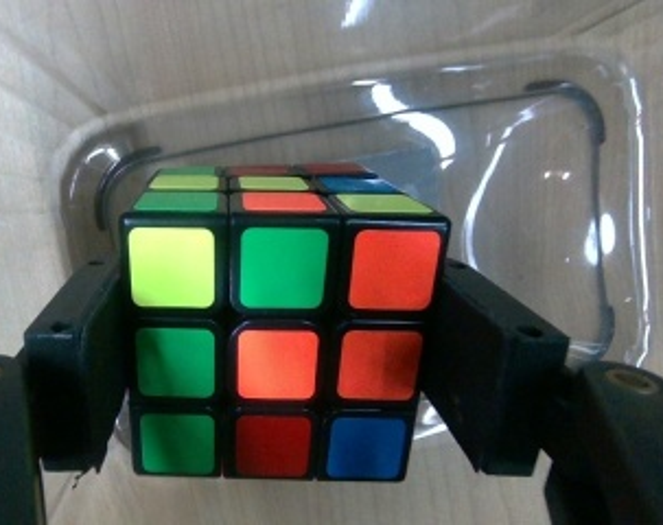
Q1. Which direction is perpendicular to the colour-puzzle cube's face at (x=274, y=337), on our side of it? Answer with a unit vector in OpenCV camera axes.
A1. [0.21, 0.24, -0.95]

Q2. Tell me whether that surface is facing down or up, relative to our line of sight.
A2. down

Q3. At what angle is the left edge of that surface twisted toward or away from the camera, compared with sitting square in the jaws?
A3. away by 1°

